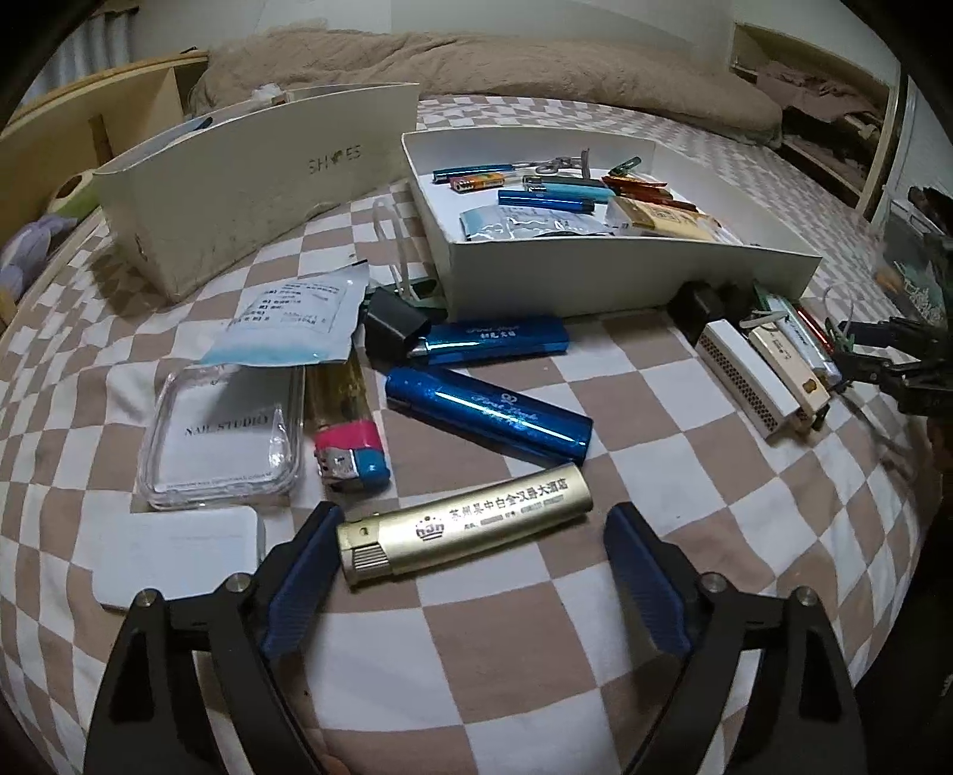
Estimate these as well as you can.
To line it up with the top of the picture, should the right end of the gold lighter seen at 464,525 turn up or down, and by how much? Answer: Turn it 16 degrees down
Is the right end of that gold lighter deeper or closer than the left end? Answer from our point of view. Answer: Deeper
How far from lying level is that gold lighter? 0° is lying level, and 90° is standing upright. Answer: 1 degree
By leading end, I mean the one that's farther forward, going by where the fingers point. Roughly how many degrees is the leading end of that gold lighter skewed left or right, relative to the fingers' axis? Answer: 73 degrees right
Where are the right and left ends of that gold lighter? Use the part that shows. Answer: 587,484 and 339,556
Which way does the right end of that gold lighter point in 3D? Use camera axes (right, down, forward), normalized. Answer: (0.94, -0.20, 0.27)
